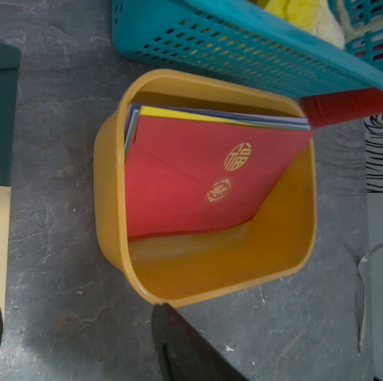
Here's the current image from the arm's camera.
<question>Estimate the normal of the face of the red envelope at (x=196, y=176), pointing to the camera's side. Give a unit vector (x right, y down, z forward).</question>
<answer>x=0.64, y=0.50, z=-0.58</answer>
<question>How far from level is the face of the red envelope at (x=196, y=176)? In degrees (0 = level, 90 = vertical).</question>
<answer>31°</answer>
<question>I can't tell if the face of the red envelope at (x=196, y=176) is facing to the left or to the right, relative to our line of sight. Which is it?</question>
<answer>to the right</answer>
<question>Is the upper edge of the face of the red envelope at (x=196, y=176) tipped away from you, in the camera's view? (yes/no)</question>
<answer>no</answer>
